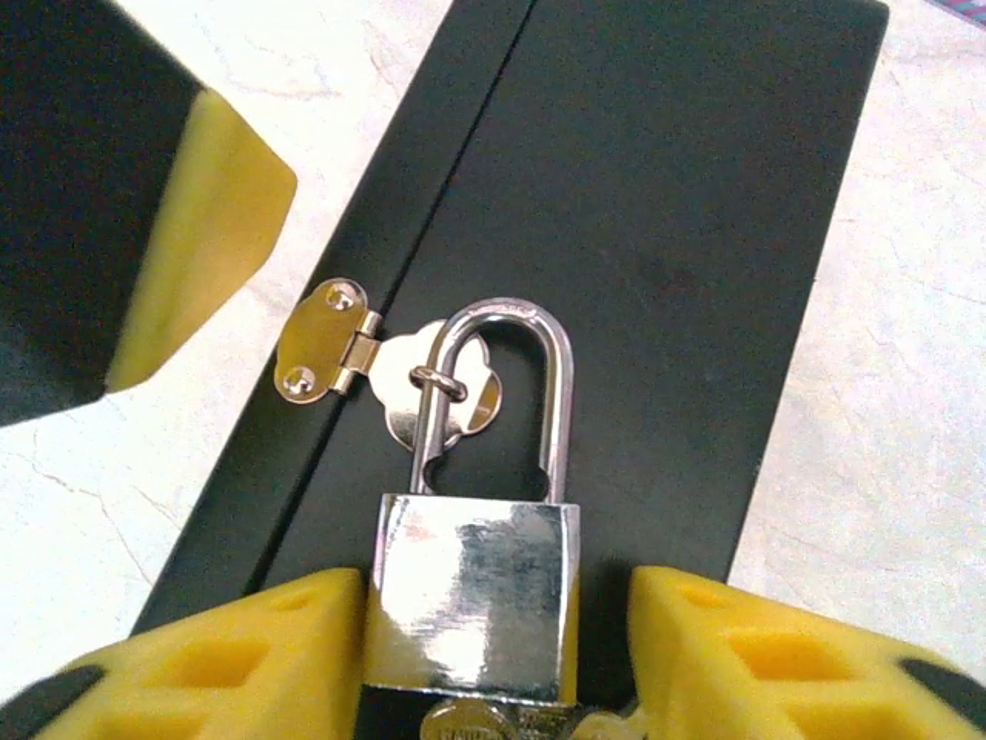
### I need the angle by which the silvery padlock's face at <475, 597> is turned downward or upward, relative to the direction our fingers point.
44 degrees upward.

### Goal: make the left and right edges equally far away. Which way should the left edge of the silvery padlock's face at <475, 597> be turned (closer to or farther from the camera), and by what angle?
Turn it 4 degrees closer to the camera.

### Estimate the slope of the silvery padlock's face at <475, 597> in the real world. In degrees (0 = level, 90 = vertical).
5 degrees.

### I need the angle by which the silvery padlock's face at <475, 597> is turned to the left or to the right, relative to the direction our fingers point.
3 degrees to the left.

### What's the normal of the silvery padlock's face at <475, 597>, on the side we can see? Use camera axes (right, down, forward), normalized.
[-0.04, -0.31, -0.95]

